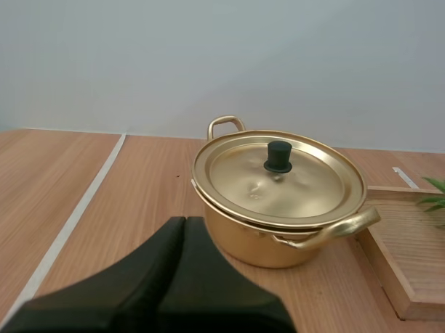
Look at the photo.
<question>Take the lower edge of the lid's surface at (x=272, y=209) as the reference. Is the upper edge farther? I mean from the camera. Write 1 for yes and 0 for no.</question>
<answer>1</answer>
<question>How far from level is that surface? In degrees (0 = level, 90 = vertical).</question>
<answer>1 deg</answer>
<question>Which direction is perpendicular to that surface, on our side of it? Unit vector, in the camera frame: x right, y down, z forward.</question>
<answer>[0.05, -0.84, -0.54]</answer>
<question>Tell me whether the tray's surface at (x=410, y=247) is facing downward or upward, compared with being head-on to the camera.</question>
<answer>up</answer>
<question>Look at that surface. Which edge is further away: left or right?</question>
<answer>right</answer>
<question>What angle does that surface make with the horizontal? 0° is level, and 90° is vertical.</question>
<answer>0 deg</answer>
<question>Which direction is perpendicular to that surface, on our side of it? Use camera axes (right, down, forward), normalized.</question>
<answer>[0.07, -0.84, -0.54]</answer>
